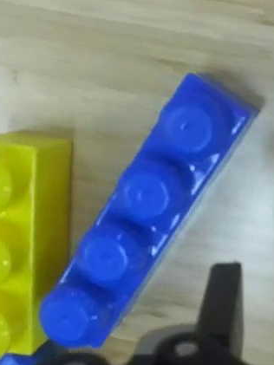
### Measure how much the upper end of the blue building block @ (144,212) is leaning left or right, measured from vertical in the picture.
32° right.

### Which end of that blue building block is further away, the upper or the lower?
The lower end.

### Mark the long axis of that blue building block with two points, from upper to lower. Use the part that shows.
(223,88) and (60,344)

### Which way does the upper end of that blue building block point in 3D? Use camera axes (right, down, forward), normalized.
x=0.51, y=-0.83, z=-0.24

